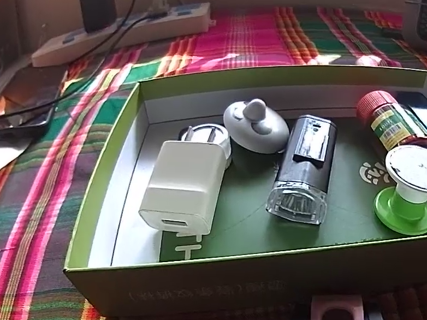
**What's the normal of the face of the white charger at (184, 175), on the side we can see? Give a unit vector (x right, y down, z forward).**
(-0.16, -0.59, -0.79)

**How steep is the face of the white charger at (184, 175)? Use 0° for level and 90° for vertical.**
14 degrees

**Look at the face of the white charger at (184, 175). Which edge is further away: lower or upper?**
the upper edge

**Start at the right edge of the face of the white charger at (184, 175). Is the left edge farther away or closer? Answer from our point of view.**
farther away

